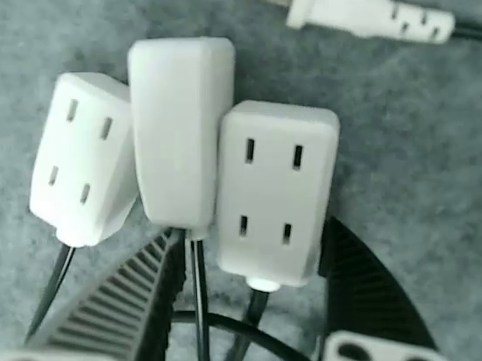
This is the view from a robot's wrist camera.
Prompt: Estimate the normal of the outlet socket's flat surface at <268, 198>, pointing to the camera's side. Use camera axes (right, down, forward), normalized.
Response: x=-0.23, y=0.27, z=-0.93

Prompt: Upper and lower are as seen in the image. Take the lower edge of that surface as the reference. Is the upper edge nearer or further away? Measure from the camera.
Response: nearer

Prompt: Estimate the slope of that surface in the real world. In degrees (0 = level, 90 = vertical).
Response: 4°

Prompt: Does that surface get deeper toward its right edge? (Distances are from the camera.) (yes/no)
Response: no

